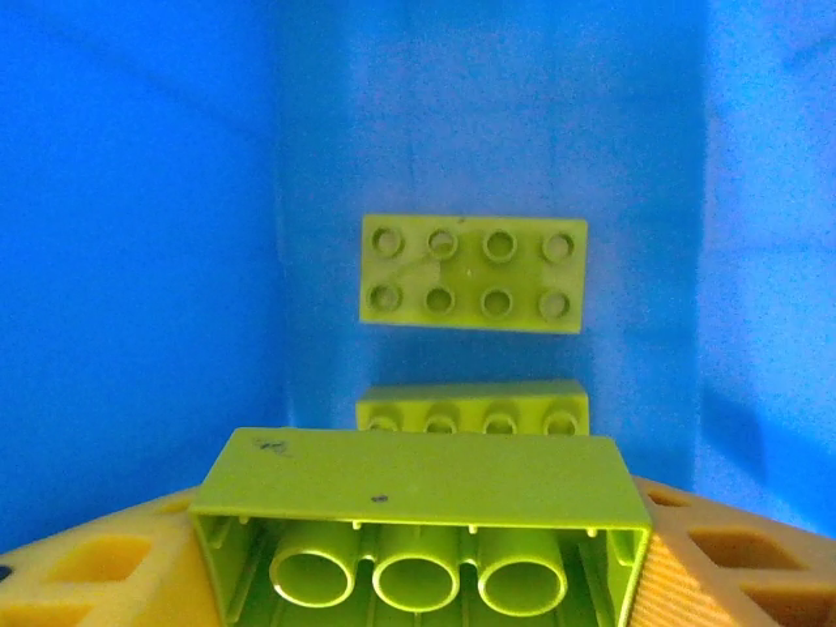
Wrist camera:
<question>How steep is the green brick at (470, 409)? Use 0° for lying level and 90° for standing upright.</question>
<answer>4°</answer>
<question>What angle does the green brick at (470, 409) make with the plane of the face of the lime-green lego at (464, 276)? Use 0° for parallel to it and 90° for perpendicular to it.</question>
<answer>4°</answer>
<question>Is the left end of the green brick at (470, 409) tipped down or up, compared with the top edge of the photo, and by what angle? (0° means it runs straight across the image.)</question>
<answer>0°</answer>
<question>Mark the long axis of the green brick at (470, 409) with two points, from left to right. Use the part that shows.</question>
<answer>(357, 408) and (588, 410)</answer>
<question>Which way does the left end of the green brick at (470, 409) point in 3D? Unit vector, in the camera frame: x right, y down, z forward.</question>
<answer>[-1.00, 0.01, 0.06]</answer>
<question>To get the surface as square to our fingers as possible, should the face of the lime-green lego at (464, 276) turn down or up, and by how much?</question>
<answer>turn it down by 21°</answer>
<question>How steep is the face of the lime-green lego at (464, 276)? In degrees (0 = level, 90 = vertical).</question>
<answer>1°</answer>
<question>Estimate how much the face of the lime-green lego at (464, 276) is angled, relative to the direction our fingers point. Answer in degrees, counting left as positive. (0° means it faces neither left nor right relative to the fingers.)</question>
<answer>8</answer>
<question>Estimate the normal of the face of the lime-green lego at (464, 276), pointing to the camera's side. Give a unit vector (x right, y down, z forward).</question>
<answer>[-0.13, 0.09, -0.99]</answer>
